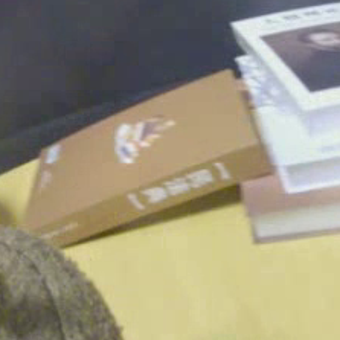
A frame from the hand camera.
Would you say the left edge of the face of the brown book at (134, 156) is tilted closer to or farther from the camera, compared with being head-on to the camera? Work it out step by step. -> Normal (right, down, forward): x=-0.45, y=-0.69, z=-0.56
Result: Farther
